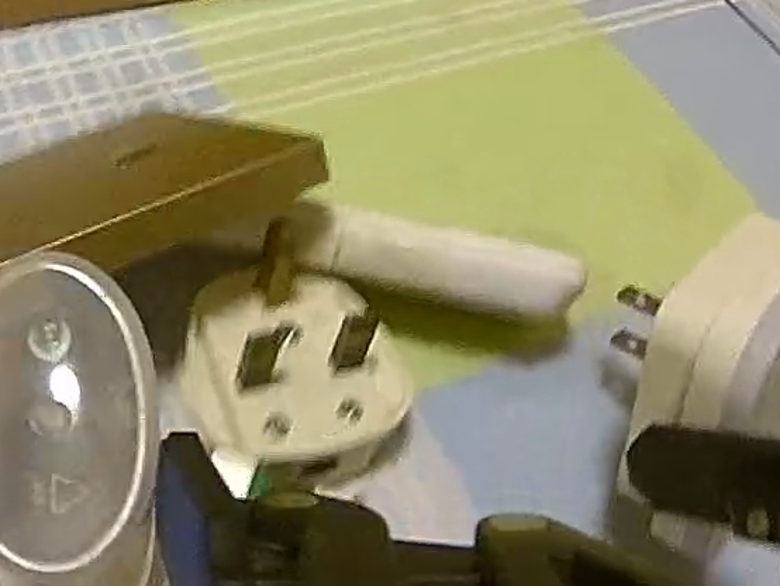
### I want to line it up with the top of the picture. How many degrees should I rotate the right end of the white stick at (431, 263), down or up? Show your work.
Ends: right (582, 297); left (280, 229)
Result: Turn it up by 13°

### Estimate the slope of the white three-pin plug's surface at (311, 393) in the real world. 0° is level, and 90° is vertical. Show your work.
Normal (right, down, forward): x=0.29, y=-0.55, z=-0.79
Up: x=0.25, y=-0.59, z=-0.77
Result: 4°

